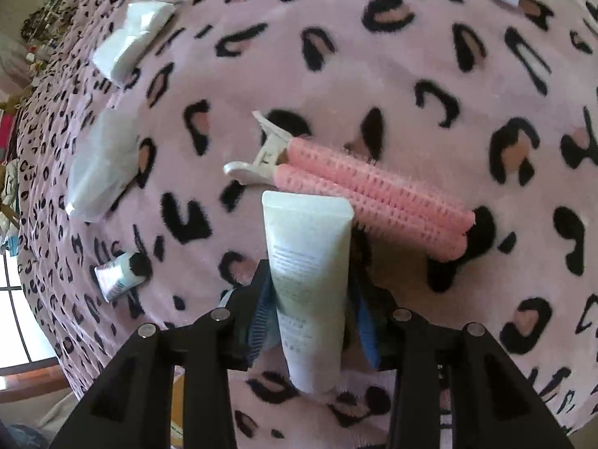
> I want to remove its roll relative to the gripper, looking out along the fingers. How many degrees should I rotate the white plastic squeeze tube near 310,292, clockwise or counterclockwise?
turn it clockwise by 2 deg
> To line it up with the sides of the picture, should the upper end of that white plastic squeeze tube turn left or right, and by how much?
turn it right by 3 deg
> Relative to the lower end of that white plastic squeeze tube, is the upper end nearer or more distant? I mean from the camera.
nearer
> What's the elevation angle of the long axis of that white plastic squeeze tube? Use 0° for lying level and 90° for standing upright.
17 deg
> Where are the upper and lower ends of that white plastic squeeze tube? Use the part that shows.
305,189 and 314,393
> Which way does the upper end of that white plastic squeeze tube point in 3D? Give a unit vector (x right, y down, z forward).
x=-0.05, y=-0.92, z=-0.39
